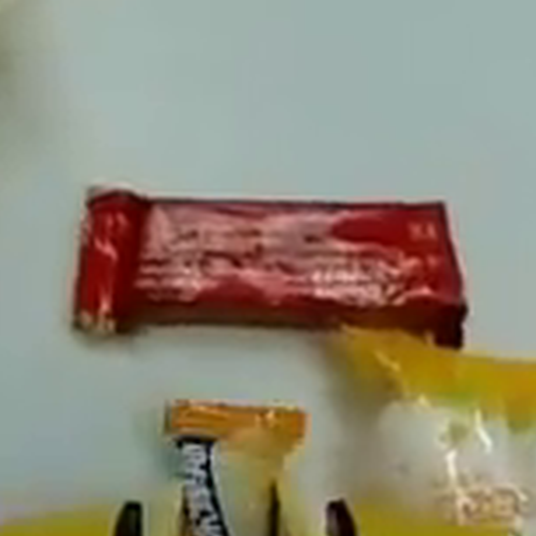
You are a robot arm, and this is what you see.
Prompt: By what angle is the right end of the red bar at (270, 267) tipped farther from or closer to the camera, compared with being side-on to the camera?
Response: closer to the camera by 2 deg

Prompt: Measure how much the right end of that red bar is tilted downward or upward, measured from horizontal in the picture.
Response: downward by 1 deg

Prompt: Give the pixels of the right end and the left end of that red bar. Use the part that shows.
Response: (464, 268) and (76, 262)

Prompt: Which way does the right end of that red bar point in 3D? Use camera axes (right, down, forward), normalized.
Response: [1.00, 0.02, -0.04]

